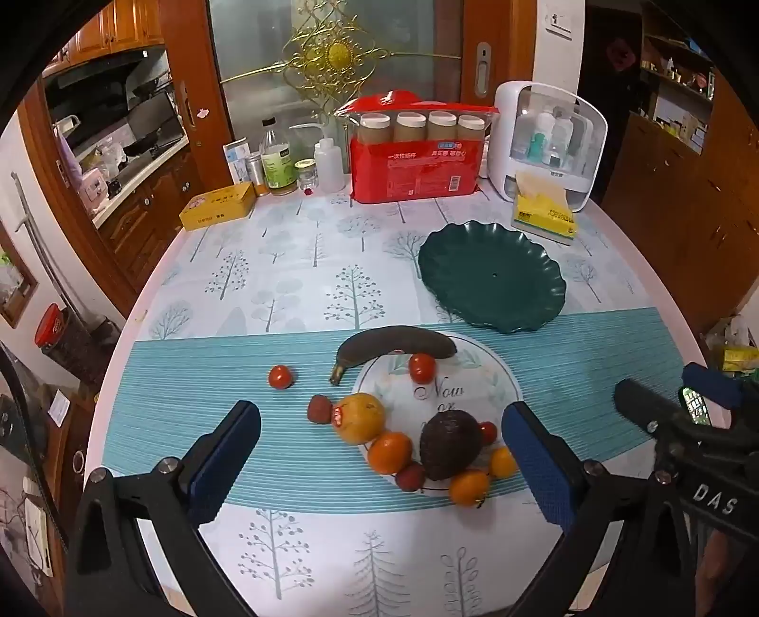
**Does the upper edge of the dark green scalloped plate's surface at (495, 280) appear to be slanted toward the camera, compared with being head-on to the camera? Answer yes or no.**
No.

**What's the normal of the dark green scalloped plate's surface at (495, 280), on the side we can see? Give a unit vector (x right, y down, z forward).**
(-0.04, -0.64, -0.77)

